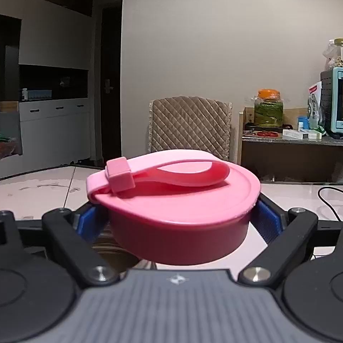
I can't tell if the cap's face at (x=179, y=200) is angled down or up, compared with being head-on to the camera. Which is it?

Up.

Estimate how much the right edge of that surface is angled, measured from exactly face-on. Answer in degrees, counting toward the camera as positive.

-6

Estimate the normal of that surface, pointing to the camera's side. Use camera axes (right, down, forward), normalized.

x=0.04, y=-0.93, z=-0.38

